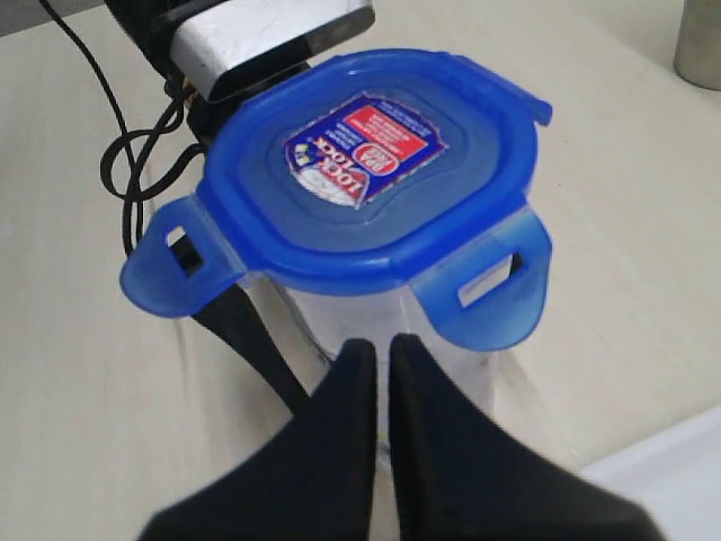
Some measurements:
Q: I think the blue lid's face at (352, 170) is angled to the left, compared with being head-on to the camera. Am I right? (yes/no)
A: Yes.
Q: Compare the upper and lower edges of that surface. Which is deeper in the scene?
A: Upper.
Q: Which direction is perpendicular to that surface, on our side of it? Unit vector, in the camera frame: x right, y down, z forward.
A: [-0.15, -0.54, -0.83]
